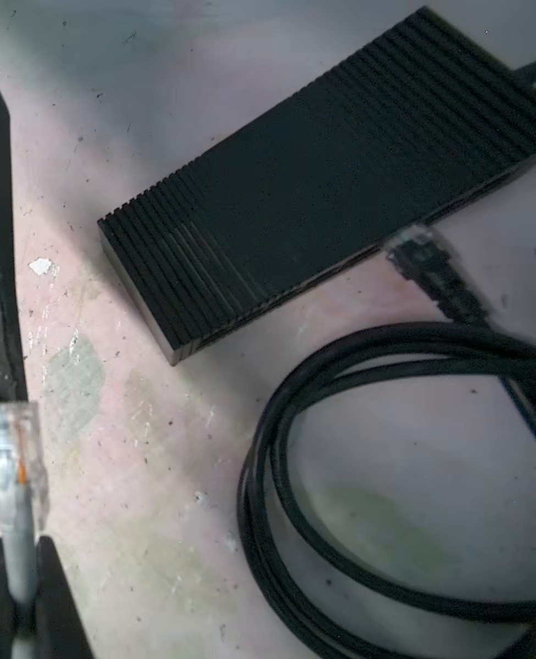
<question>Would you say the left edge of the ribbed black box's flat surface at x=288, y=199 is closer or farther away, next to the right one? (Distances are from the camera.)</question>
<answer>closer</answer>
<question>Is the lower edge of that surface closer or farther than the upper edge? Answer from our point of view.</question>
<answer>closer</answer>
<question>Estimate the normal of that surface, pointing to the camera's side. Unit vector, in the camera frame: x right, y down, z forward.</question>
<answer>x=0.24, y=-0.25, z=-0.94</answer>
